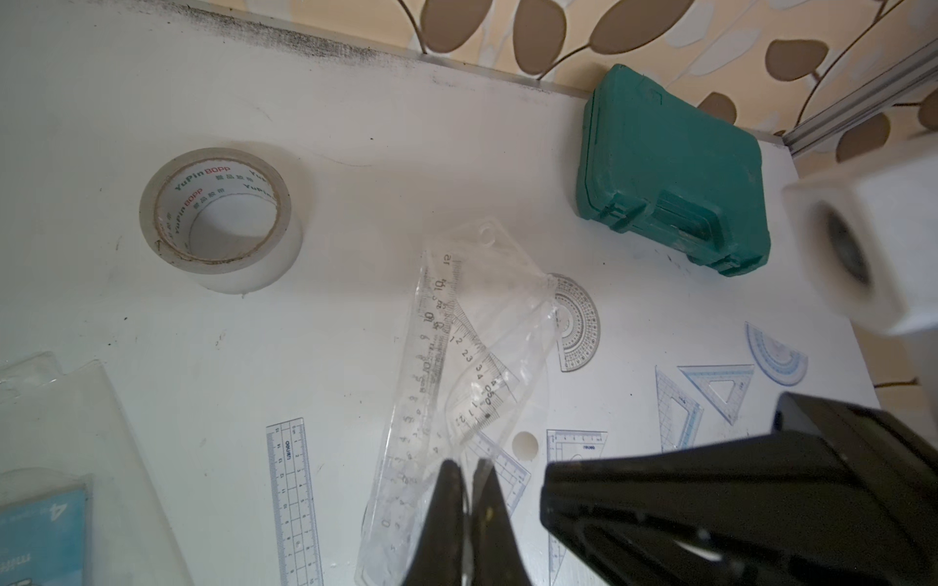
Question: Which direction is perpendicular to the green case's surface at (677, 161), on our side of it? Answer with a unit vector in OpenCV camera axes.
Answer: x=0.28, y=-0.26, z=-0.92

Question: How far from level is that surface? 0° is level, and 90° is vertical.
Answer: 1°

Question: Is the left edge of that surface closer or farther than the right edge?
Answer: Closer

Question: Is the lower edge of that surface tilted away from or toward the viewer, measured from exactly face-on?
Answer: Toward

